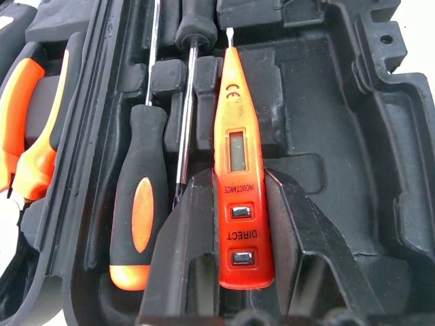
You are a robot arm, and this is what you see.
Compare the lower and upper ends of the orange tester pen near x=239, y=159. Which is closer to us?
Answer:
lower
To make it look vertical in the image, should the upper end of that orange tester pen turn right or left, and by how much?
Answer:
turn it right by 4°
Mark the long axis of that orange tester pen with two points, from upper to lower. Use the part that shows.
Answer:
x=229, y=28 and x=249, y=289
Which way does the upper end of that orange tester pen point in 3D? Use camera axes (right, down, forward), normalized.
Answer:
x=-0.03, y=-0.89, z=0.46
